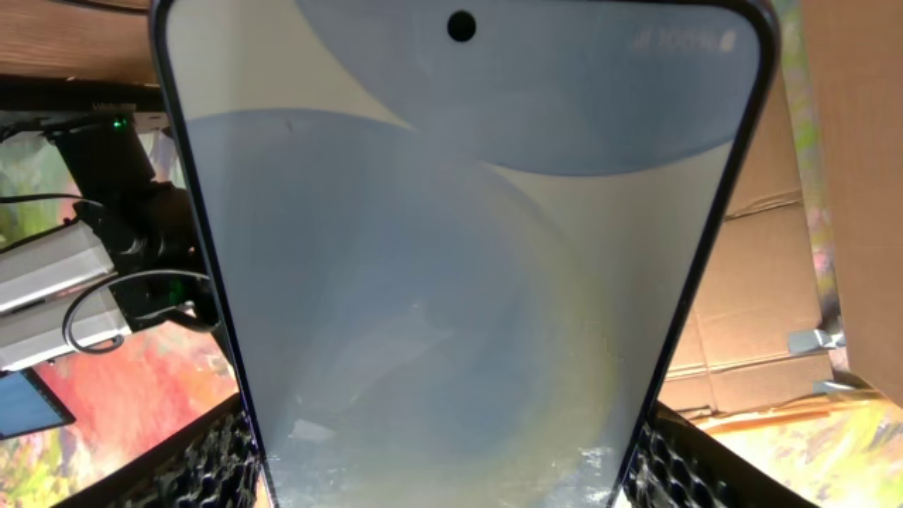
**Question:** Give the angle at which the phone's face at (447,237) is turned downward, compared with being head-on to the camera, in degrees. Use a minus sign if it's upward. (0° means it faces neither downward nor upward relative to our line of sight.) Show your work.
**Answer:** Normal (right, down, forward): [-0.01, 0.44, -0.90]
Result: 24

